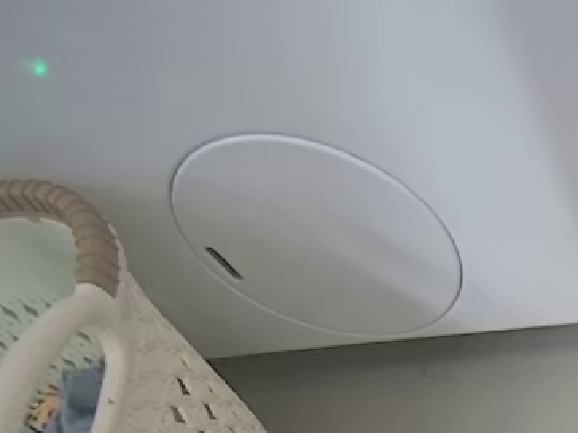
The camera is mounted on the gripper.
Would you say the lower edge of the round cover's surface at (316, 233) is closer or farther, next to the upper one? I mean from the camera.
farther

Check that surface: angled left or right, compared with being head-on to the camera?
left

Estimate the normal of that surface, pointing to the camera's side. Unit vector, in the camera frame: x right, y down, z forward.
(-0.24, 0.74, -0.63)

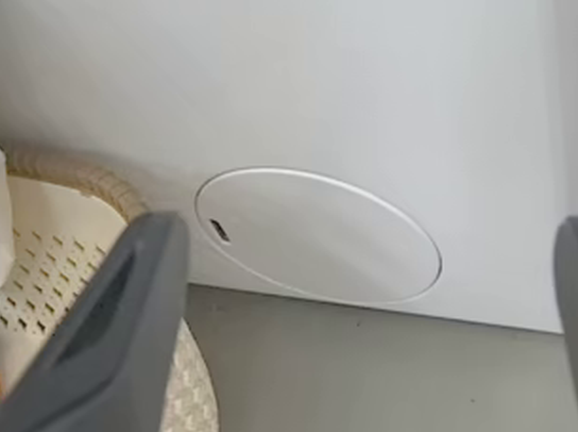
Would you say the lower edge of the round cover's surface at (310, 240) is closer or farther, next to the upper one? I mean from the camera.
farther

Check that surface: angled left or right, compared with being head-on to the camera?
left

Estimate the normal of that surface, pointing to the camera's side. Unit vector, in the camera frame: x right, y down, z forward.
(-0.27, 0.85, -0.46)

